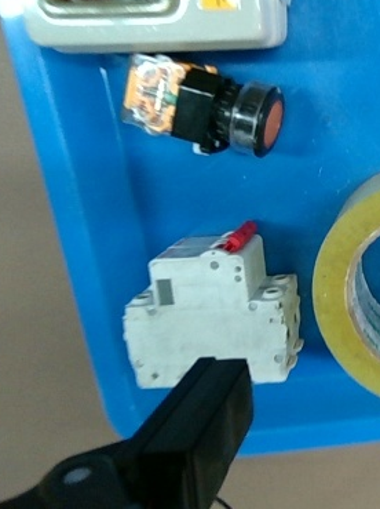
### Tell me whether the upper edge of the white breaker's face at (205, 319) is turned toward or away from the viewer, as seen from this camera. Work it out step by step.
Normal (right, down, forward): [-0.31, 0.29, -0.90]
Result: toward the viewer

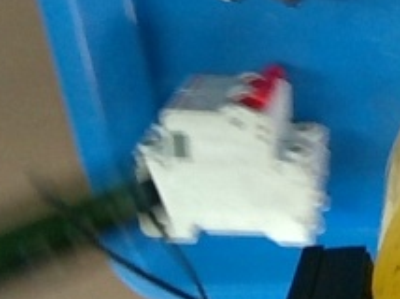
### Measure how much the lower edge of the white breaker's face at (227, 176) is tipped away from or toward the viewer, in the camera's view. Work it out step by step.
Normal (right, down, forward): [-0.26, 0.50, -0.82]
Result: 33 degrees away from the viewer

